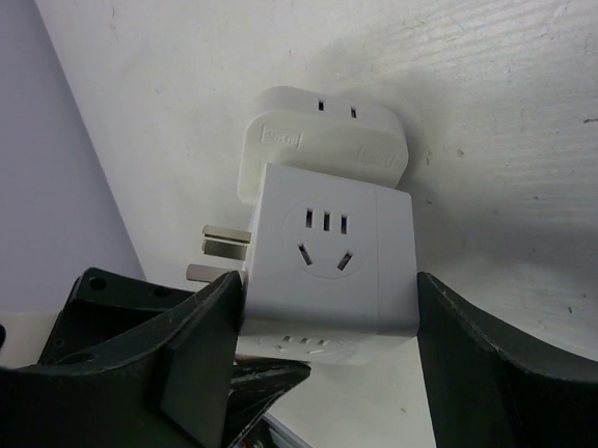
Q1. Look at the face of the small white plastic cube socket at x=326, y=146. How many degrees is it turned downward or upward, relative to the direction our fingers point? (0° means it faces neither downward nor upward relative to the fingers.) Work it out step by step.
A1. Normal (right, down, forward): (-0.02, 0.64, -0.77)
Fingers: (0.05, -0.75, 0.66)
Result: 9 deg upward.

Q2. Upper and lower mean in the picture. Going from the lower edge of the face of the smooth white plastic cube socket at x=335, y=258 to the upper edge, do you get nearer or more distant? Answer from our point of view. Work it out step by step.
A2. Normal (right, down, forward): (0.19, -0.49, -0.85)
Result: More distant.

